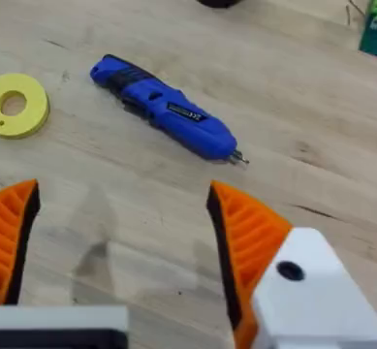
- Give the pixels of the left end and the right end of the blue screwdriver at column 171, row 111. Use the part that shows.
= column 97, row 61 and column 247, row 163
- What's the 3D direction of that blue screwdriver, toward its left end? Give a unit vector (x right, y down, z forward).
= (-0.80, -0.59, 0.05)
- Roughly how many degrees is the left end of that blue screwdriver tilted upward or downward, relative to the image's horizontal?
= up by 34°
